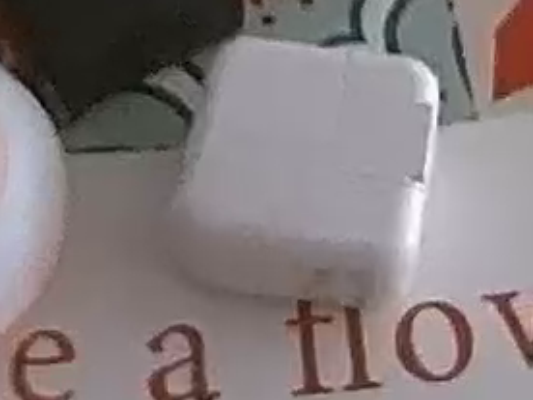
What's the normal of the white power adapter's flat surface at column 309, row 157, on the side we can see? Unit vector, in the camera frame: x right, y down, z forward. [-0.01, -0.35, -0.94]
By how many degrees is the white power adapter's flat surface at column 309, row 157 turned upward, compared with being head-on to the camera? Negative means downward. 23
